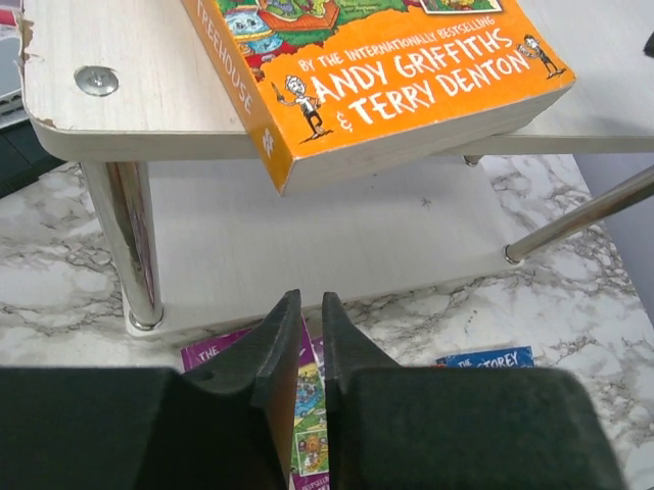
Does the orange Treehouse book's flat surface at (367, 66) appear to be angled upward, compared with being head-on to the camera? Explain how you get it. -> Normal (right, down, forward): [0.26, -0.39, -0.88]
Result: yep
